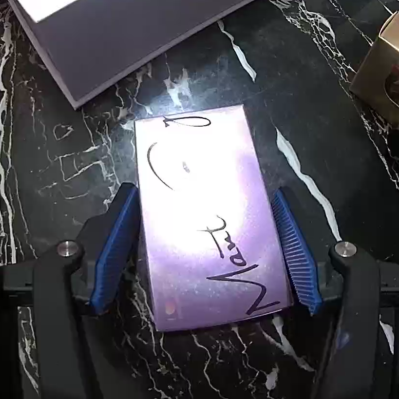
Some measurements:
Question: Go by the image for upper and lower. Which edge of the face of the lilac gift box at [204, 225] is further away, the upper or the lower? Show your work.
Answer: Normal (right, down, forward): x=0.01, y=-0.27, z=-0.96
Result: Upper.

